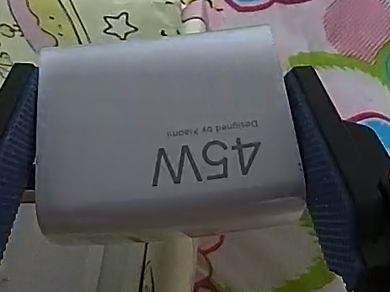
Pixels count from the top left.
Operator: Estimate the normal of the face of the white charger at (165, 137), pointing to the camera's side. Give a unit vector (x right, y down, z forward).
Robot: x=0.01, y=-0.28, z=-0.96
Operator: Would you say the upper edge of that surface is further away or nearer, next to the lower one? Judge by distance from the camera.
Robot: further away
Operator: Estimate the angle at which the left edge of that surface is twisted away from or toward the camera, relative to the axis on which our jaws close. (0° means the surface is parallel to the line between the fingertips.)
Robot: away from the camera by 3°
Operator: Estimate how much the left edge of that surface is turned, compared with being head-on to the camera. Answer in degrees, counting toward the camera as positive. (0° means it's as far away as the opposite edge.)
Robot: -3
